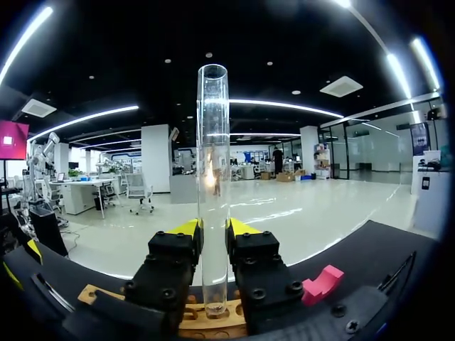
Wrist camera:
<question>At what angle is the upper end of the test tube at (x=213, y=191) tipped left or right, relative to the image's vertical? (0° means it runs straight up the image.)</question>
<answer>0 deg</answer>
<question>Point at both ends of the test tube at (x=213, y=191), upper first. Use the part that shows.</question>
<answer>(x=215, y=65) and (x=214, y=315)</answer>
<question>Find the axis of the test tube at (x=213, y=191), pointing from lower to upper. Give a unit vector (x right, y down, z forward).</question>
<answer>[0.01, -1.00, 0.00]</answer>
